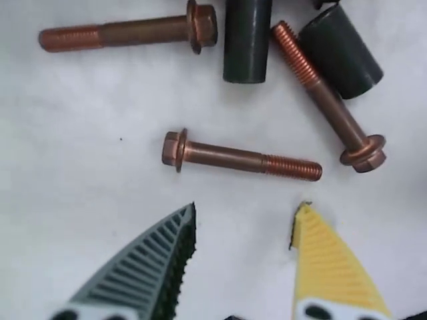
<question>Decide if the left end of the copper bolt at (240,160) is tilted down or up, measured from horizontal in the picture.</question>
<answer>Up</answer>
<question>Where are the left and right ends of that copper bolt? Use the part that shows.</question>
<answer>(163,147) and (322,173)</answer>
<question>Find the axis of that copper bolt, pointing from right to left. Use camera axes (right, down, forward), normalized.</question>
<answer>x=-0.99, y=-0.16, z=-0.04</answer>
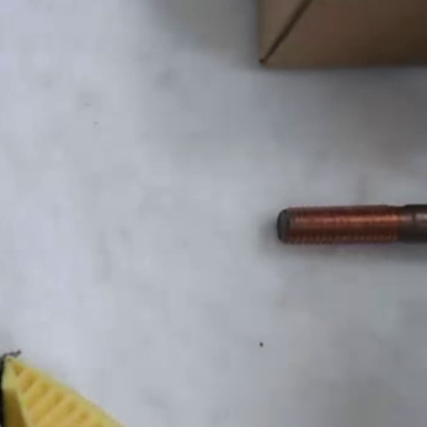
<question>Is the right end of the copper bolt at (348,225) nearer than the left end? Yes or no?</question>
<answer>No</answer>
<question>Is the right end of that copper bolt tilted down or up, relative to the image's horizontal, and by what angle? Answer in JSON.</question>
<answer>{"direction": "up", "degrees": 2}</answer>
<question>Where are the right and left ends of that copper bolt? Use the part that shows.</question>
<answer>(426,223) and (277,227)</answer>
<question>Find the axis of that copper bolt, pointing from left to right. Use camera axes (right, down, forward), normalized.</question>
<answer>x=0.99, y=-0.02, z=0.16</answer>
